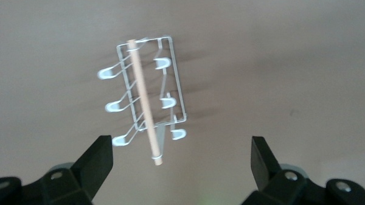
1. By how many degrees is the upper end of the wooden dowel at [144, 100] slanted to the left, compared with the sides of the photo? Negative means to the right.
13
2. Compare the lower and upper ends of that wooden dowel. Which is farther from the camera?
Lower
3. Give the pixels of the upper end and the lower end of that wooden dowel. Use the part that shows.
[131, 39] and [159, 165]
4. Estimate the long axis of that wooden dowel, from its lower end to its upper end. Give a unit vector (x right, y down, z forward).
[-0.18, -0.93, -0.33]
